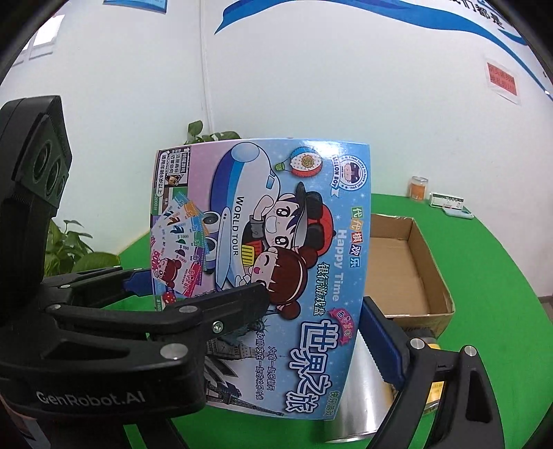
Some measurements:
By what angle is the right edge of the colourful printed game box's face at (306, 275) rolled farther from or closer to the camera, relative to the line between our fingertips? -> Closer by 6 degrees
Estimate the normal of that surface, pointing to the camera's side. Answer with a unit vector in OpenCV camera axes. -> (-0.10, -0.12, -0.99)
